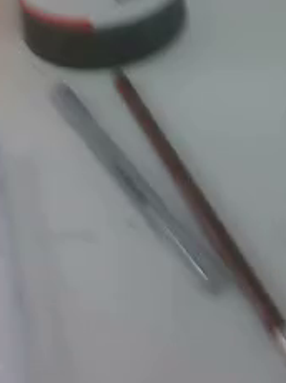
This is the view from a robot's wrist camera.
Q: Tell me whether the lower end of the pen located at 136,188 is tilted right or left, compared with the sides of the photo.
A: Right
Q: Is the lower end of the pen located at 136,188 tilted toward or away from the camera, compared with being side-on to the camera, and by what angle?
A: Toward the camera by 42°
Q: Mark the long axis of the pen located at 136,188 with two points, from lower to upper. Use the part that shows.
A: 220,288 and 52,88
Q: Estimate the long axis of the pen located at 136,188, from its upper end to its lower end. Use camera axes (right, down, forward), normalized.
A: x=0.49, y=0.58, z=-0.65
